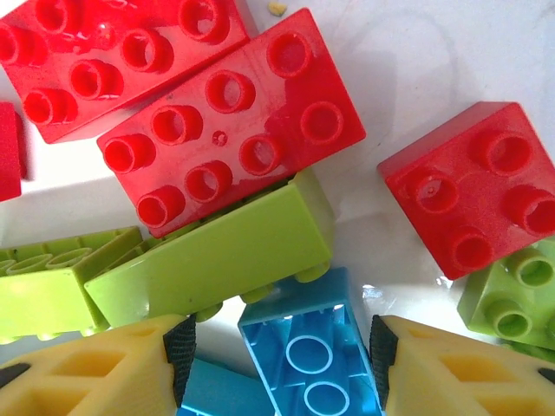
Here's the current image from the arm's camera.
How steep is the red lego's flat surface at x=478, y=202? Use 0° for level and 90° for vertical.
3°
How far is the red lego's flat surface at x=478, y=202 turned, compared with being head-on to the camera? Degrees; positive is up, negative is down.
-17
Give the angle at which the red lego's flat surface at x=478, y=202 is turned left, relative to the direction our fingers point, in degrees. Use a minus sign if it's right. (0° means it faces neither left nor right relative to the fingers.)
12
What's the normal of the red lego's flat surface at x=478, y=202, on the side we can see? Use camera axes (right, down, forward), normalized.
(-0.21, 0.29, -0.93)
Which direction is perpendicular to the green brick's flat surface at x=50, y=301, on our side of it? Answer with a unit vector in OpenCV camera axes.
(-0.17, 0.29, -0.94)
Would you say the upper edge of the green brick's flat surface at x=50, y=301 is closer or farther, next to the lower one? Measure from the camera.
closer
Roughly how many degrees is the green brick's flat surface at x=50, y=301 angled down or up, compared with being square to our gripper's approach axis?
up by 9°
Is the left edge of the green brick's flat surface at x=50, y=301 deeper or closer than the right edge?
deeper
